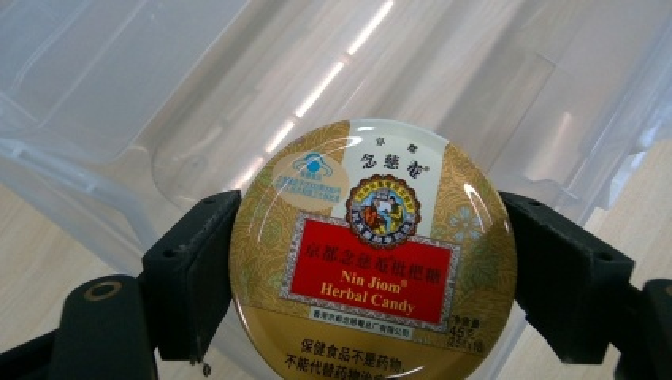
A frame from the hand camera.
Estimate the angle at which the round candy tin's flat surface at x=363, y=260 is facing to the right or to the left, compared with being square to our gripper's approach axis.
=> 1° left
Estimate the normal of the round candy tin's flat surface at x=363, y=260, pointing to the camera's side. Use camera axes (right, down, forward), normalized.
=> (-0.01, -0.08, -1.00)
